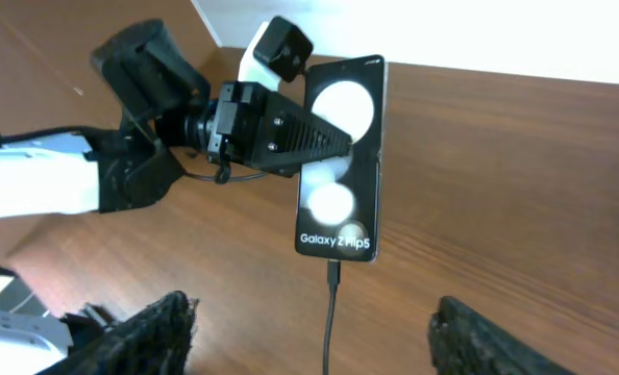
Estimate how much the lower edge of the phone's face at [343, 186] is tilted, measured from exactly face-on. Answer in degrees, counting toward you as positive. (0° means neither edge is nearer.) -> 6
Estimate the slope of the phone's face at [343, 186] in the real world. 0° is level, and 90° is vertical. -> 30°.
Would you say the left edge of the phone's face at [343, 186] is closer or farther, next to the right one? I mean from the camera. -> Farther.
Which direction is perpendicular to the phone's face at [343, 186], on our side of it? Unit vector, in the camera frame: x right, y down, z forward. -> x=-0.45, y=-0.10, z=-0.89
